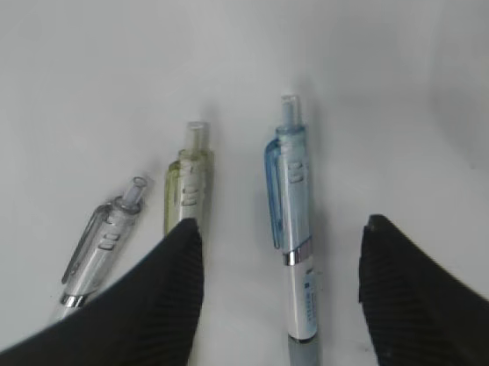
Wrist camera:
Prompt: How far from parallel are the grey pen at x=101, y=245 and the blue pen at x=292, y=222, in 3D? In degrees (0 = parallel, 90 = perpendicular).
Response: 36 deg

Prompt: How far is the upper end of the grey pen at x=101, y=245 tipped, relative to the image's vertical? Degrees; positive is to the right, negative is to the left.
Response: 30

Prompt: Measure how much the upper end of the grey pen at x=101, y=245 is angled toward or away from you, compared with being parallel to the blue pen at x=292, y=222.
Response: 15 deg toward

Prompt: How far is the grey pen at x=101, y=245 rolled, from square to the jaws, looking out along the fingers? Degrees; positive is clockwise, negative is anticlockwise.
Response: 32

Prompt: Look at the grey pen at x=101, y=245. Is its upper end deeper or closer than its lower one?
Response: closer

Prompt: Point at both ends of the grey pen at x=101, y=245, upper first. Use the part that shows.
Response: x=141, y=176 and x=57, y=324

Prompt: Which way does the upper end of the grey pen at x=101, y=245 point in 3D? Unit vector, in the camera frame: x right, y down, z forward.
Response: (0.50, -0.80, -0.33)

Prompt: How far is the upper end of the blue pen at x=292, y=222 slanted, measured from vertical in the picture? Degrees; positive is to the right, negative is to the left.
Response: -5

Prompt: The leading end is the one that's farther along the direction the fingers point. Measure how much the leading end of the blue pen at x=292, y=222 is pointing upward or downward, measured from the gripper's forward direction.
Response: 75 deg up

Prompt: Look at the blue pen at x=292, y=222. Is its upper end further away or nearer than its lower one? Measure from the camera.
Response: nearer

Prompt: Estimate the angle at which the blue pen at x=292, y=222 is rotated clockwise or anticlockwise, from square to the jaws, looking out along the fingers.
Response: 5 deg anticlockwise

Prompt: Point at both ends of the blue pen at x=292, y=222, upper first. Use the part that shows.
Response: x=282, y=96 and x=304, y=365

